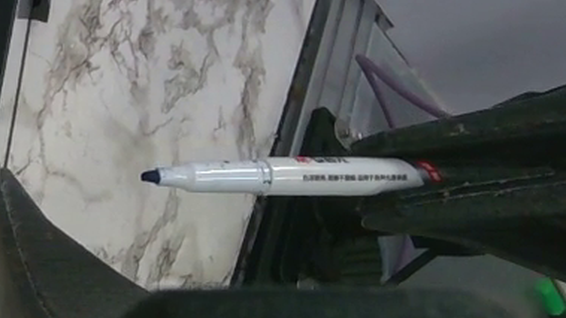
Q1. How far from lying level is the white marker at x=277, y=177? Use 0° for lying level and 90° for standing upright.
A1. 26°.

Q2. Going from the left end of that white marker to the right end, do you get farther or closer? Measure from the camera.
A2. Farther.

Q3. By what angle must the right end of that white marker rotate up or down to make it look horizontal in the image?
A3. Turn it 1° down.

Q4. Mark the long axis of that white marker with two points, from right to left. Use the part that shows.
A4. x=439, y=175 and x=141, y=178

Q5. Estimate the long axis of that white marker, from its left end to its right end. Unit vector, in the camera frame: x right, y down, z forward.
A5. x=0.84, y=-0.02, z=0.54

